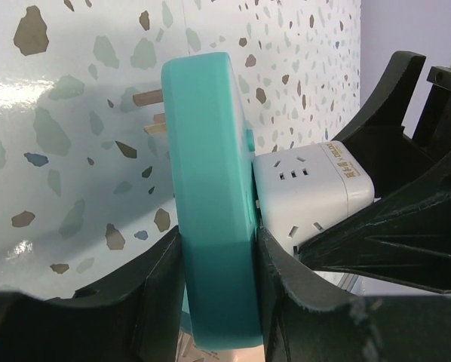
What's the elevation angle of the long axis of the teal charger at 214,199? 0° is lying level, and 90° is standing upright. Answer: 9 deg.
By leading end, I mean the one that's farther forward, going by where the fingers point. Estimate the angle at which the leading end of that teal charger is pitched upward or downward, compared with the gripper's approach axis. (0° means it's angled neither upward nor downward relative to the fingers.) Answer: 42 deg up.
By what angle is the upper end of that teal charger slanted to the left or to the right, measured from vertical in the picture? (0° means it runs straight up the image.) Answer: 5 deg left.
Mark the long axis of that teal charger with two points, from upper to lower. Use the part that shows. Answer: 203,53 and 227,350
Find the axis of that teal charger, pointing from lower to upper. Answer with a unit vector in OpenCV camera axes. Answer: [-0.08, -1.00, 0.00]
